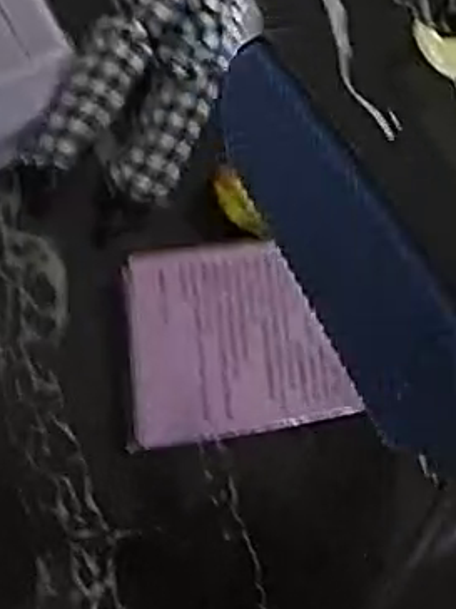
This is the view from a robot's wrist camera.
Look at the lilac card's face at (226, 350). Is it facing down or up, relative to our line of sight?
Up
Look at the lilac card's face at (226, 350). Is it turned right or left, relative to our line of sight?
Right
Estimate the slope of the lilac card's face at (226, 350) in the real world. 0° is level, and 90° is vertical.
1°
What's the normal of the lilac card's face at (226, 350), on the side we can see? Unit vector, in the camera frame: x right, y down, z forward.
(0.30, -0.20, -0.93)
